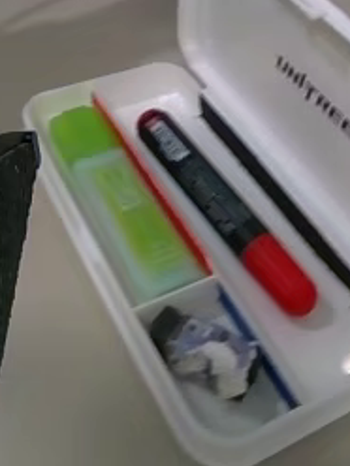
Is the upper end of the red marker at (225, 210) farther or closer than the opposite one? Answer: Farther.
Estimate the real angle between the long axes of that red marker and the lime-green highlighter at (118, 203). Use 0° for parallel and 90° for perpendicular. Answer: 6 degrees.
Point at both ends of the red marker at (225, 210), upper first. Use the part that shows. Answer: (143, 113) and (310, 310)
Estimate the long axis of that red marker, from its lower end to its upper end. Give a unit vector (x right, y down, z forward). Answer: x=-0.51, y=-0.66, z=0.55
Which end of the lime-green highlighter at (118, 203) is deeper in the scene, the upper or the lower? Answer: Upper.
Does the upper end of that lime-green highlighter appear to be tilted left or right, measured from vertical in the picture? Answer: Left.
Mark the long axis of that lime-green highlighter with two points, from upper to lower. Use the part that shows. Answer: (67, 109) and (171, 297)
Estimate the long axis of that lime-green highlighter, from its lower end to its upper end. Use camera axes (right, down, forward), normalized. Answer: x=-0.43, y=-0.69, z=0.59
